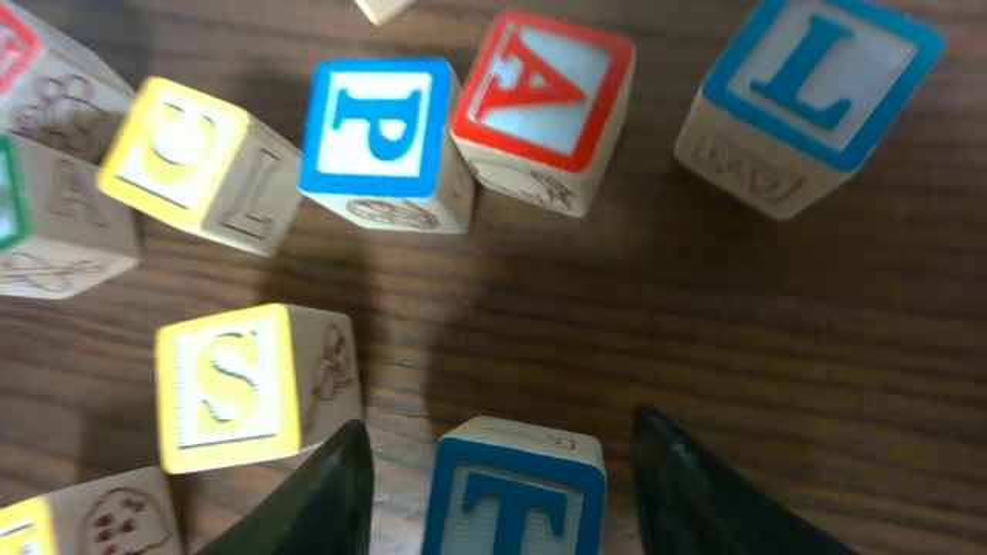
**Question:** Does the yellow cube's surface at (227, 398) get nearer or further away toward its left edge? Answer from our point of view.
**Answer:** Further away.

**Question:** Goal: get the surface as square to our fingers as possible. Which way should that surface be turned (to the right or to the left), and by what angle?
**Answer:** Turn it to the right by 11°.

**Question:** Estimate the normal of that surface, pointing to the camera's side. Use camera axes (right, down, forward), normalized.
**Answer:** x=-0.16, y=-0.13, z=-0.98

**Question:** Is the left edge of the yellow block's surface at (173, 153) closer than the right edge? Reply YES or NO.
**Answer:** NO

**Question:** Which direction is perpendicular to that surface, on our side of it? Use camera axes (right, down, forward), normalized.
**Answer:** x=-0.17, y=-0.15, z=-0.98

